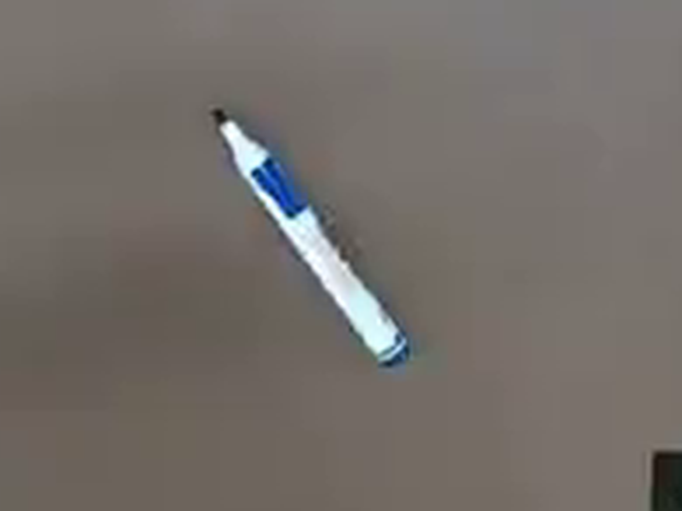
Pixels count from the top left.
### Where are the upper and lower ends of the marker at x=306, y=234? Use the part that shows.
x=216, y=109 and x=399, y=362

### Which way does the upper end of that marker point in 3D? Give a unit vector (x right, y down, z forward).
[-0.58, -0.79, -0.18]

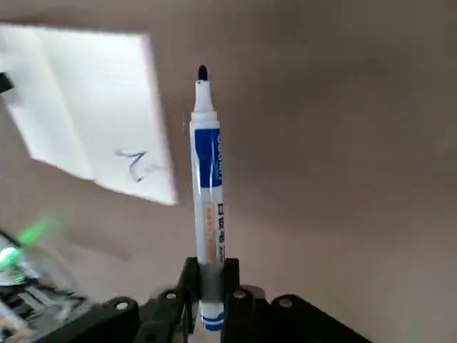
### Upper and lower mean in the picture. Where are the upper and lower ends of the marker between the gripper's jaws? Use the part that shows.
x=203, y=65 and x=213, y=330

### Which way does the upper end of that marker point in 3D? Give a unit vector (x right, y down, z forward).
[-0.02, -0.98, -0.17]

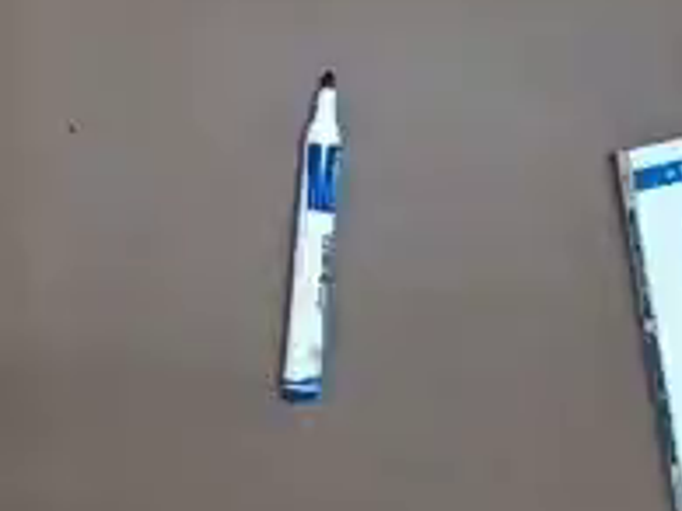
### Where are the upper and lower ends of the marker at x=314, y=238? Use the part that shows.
x=329, y=71 and x=300, y=401

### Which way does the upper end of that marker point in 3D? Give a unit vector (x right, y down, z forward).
[0.08, -1.00, 0.03]

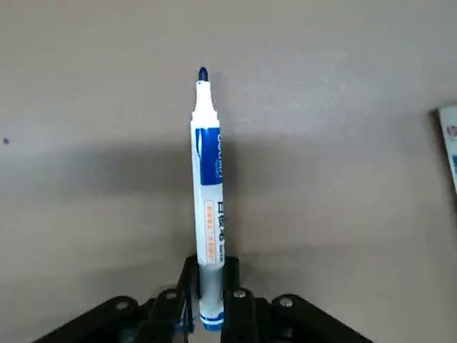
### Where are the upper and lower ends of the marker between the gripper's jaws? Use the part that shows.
x=203, y=67 and x=213, y=330

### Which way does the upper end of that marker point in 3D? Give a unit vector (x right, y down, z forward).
[-0.03, -1.00, -0.06]

